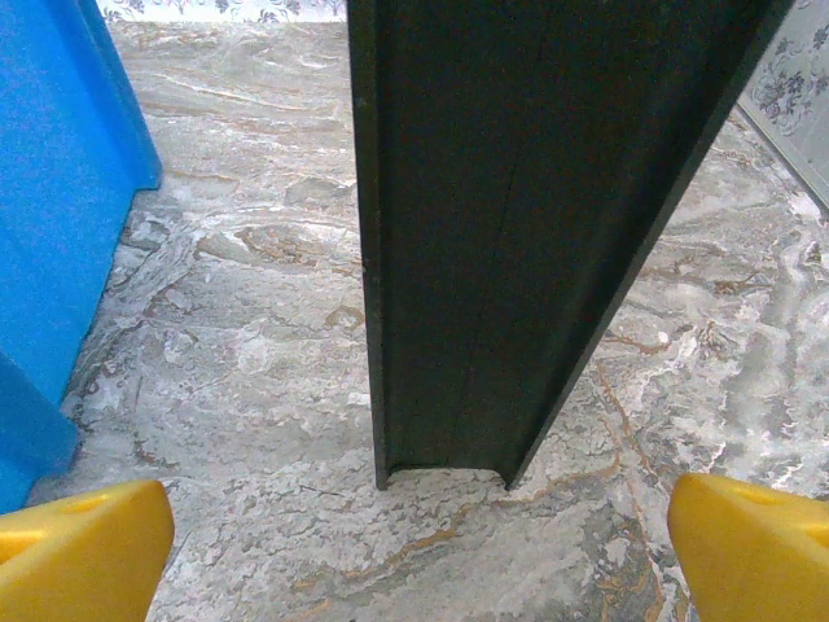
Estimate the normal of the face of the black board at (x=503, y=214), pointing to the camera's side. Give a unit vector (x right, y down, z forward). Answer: [-0.02, 0.77, -0.64]
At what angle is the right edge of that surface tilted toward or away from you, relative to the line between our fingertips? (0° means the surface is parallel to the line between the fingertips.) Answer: 2 degrees toward me.
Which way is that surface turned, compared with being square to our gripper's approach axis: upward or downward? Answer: Downward.
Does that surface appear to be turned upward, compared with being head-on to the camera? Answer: Nope.
